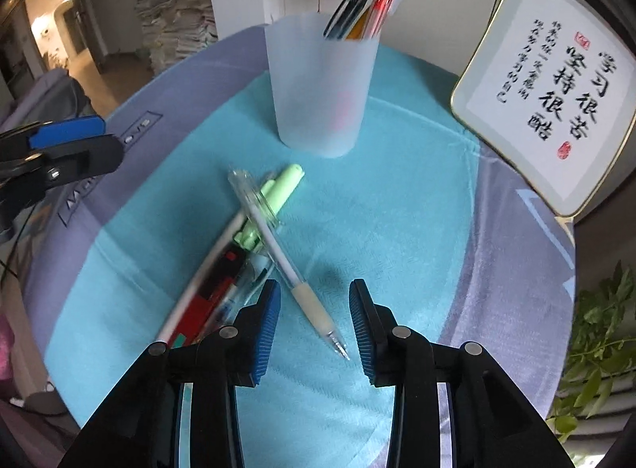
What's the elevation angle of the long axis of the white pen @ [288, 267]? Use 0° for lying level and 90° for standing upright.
6°

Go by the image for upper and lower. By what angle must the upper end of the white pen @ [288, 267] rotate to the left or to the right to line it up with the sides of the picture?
turn it to the right by 31°

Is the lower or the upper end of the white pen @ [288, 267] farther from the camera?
the upper end

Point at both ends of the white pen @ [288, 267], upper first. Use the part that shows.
[234, 169] and [347, 360]

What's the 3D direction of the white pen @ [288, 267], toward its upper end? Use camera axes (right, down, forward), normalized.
x=-0.53, y=-0.82, z=0.24

